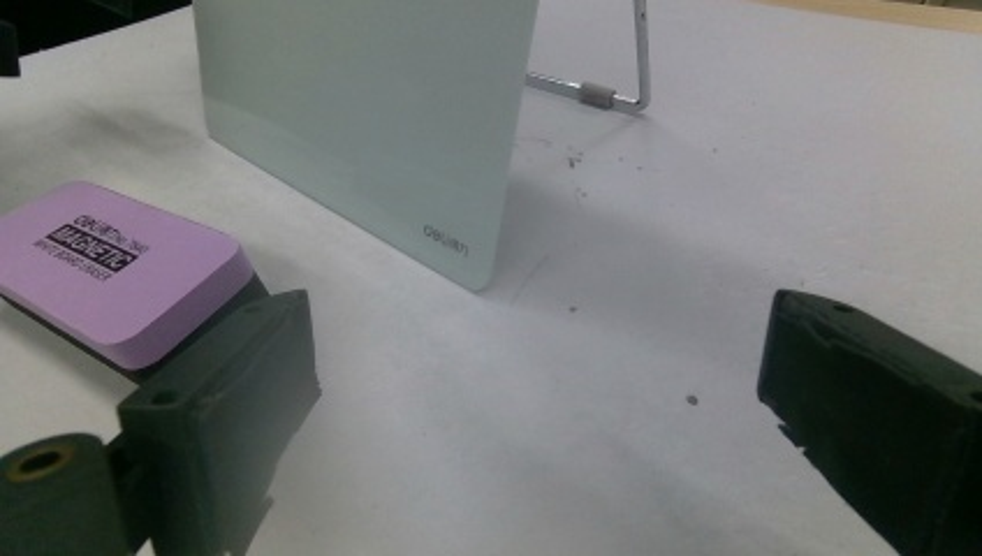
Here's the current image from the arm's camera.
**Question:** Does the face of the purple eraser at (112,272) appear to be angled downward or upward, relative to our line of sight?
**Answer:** up

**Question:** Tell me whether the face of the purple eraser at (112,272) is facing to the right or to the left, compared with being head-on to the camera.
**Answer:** left

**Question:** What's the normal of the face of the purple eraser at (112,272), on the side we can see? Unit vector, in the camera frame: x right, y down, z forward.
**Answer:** (-0.09, -0.70, -0.71)

